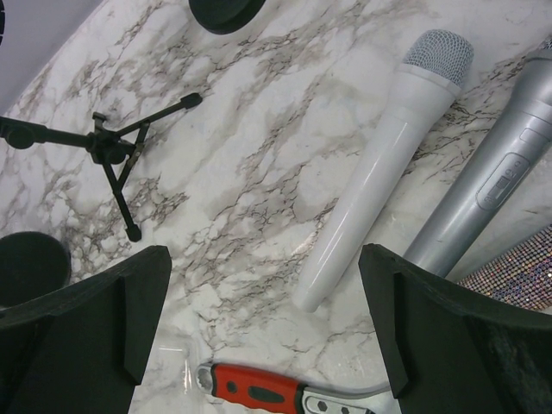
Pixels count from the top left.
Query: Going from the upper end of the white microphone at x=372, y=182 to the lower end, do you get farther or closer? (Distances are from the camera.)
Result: Farther
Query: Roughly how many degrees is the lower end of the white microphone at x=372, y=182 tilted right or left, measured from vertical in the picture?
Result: Left by 29°
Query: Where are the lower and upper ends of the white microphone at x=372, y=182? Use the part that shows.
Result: x=302, y=309 and x=454, y=33
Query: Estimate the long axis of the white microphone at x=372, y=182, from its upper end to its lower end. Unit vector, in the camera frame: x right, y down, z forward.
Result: x=-0.39, y=0.86, z=0.33
